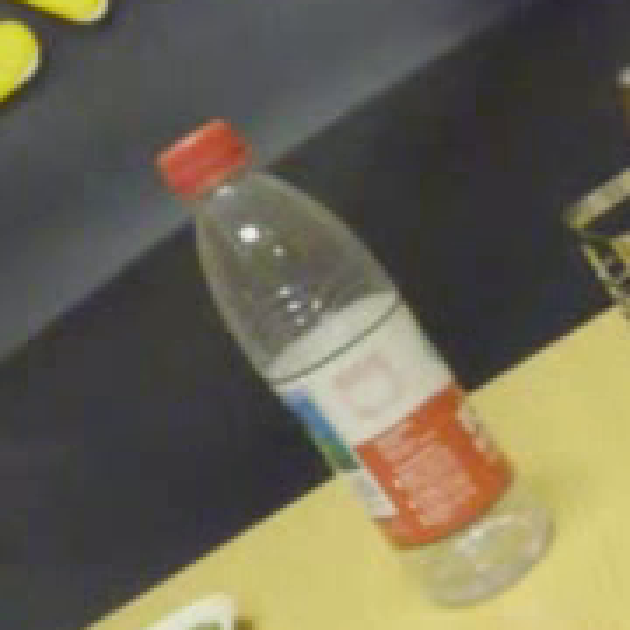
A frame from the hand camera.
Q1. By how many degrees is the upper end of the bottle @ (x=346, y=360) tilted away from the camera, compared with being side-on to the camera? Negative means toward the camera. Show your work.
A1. Ends: upper (x=187, y=135); lower (x=503, y=586)
Axis, lower to upper (right, down, forward): (-0.52, -0.85, -0.06)
Result: -7

